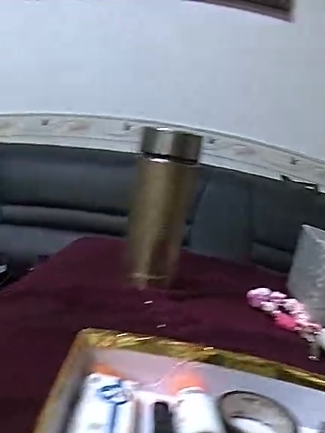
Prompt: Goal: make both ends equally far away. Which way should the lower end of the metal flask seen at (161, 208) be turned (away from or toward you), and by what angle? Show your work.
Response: Ends: lower (150, 289); upper (172, 129)
Axis, upper to lower (right, down, forward): (-0.14, 0.98, 0.17)
Result: Turn it toward me by 9 degrees.

